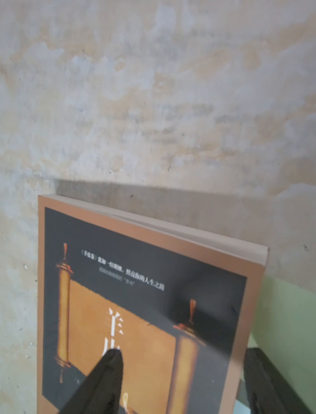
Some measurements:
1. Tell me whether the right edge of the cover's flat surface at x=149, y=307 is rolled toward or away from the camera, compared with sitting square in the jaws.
toward the camera
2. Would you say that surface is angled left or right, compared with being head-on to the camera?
left
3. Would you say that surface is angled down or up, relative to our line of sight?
down
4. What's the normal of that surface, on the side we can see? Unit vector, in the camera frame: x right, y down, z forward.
x=-0.53, y=0.12, z=-0.84
